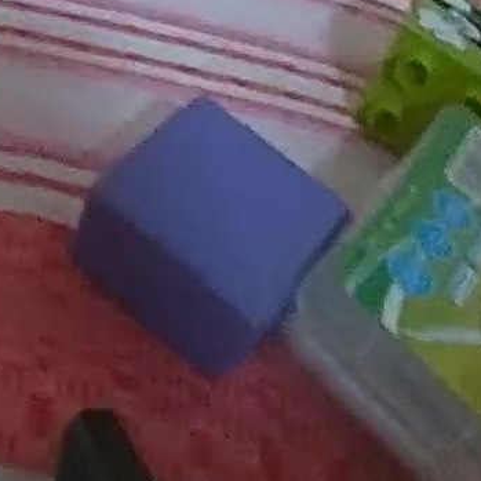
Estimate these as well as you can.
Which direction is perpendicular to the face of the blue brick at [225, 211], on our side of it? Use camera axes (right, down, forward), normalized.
[0.38, -0.58, -0.72]
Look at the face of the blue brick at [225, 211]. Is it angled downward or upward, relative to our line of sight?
Up
